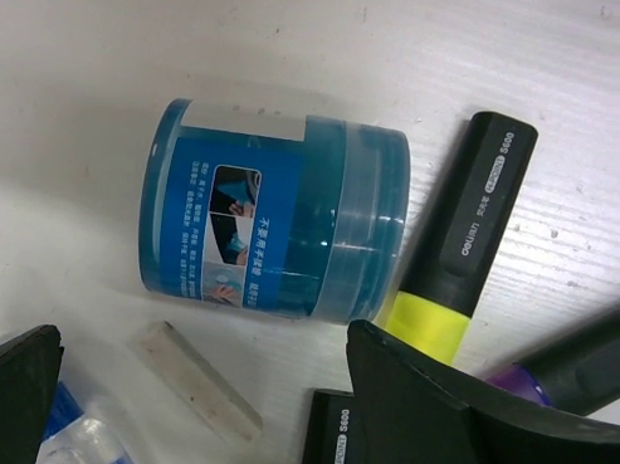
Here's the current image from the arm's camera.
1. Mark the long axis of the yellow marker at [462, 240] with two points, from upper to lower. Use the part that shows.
[512, 116] and [416, 352]
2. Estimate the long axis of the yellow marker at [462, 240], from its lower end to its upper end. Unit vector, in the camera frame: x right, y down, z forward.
x=0.37, y=-0.92, z=0.15
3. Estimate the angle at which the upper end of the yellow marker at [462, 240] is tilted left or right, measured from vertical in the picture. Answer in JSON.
{"direction": "right", "degrees": 22}
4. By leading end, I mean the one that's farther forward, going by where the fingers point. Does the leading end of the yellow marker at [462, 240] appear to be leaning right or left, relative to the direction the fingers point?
Right
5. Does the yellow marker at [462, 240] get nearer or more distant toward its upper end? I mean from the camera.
More distant
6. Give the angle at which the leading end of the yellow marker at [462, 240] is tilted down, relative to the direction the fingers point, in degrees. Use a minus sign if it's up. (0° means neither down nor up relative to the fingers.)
-39
